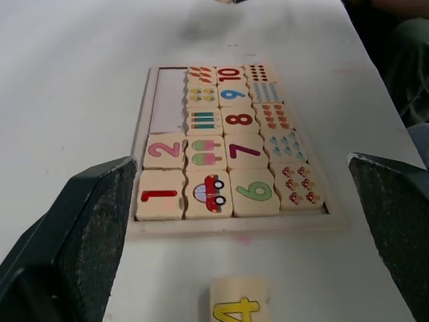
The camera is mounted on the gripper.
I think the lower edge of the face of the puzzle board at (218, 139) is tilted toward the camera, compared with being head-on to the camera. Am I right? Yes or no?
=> Yes
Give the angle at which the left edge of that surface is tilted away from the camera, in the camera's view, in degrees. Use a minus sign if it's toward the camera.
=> -5
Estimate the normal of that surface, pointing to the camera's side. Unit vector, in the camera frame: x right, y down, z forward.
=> [0.05, -0.71, -0.70]
